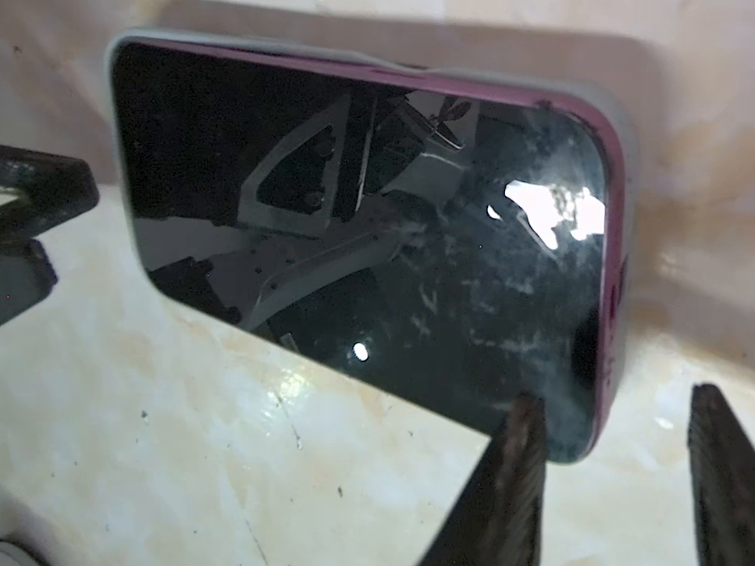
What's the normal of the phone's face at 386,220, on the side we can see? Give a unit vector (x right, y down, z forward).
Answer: x=-0.65, y=0.42, z=-0.64
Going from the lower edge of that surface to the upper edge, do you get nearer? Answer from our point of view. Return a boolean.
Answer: True
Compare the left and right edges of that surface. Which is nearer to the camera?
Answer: Right
